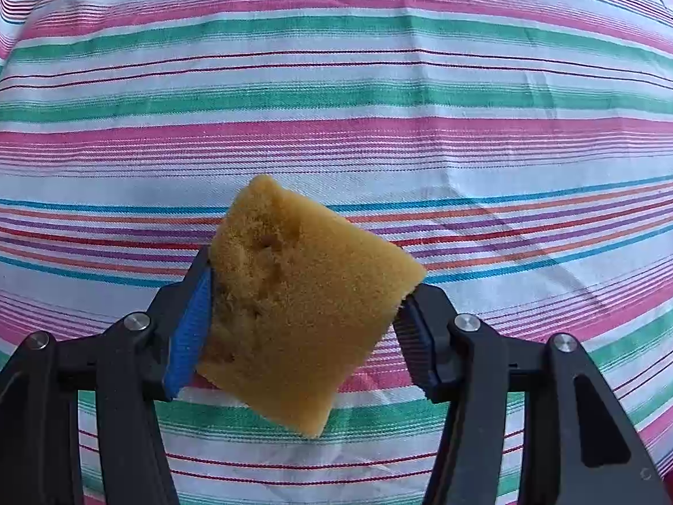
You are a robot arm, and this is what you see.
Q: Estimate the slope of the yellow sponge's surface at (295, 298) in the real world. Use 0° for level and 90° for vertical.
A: 15 deg
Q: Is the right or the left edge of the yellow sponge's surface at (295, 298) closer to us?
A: the right edge
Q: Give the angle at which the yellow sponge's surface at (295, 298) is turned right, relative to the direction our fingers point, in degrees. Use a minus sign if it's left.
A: -19
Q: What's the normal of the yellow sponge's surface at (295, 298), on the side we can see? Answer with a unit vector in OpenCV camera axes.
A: [-0.17, -0.04, -0.98]
